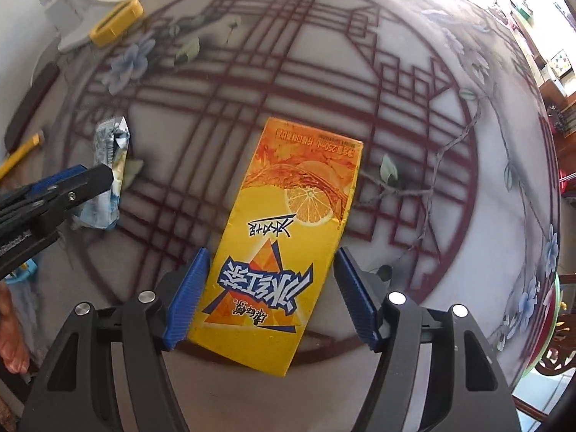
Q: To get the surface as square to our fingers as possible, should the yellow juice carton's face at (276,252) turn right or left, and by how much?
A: Turn it right by 11°
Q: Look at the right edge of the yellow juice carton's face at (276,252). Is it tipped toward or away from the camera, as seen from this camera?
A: Toward the camera
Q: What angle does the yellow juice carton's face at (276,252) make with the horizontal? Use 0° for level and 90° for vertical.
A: 6°
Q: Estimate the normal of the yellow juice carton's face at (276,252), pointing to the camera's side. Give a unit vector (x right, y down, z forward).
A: x=-0.09, y=-0.18, z=-0.98
